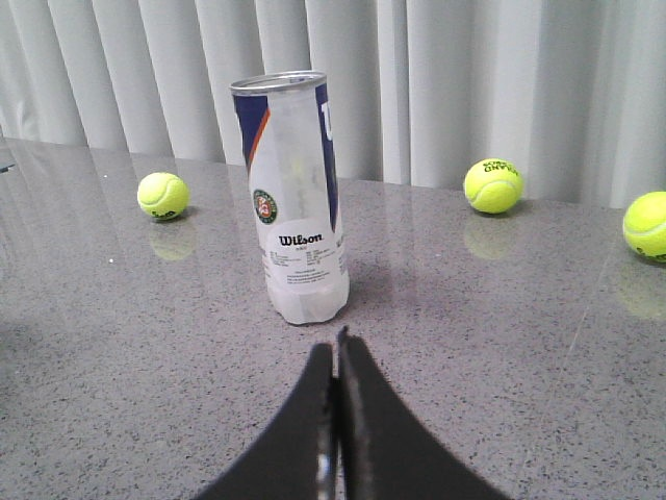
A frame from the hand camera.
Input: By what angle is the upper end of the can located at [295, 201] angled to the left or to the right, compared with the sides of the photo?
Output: To the left by 9°.
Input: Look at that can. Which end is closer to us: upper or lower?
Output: The upper end.
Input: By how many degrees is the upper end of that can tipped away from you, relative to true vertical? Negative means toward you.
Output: -5
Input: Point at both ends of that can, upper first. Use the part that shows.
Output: [274, 73] and [314, 322]
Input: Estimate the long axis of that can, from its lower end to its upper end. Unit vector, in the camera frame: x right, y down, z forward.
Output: [-0.11, -0.86, -0.51]
